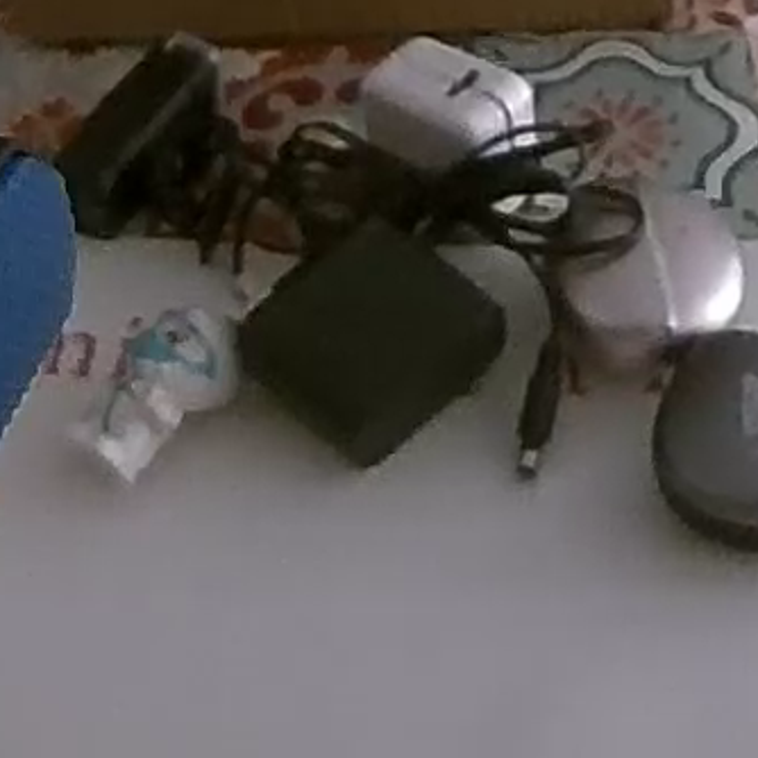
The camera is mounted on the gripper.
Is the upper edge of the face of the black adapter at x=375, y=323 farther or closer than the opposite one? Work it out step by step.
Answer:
Normal (right, down, forward): (0.02, -0.40, -0.92)
Result: farther
